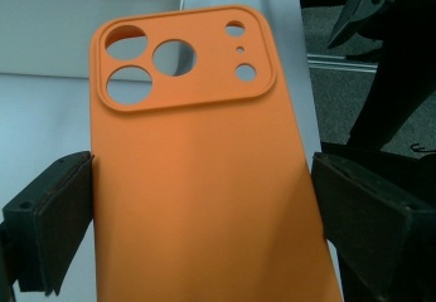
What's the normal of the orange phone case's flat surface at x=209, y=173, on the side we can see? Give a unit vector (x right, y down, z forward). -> (0.14, -0.29, -0.95)
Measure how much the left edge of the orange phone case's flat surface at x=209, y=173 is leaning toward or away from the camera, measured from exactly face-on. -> Toward by 7 deg
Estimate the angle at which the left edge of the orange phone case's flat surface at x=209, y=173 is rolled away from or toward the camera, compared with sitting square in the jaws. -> Away by 1 deg
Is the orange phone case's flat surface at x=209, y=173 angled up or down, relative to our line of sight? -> Up
